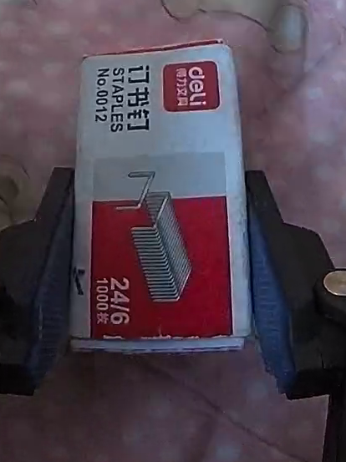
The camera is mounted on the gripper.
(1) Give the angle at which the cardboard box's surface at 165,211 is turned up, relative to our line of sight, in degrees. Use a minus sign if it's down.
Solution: 15
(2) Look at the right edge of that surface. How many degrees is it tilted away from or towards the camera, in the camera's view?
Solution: 8° towards the camera
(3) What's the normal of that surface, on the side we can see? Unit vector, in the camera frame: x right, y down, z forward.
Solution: x=-0.12, y=-0.22, z=-0.97
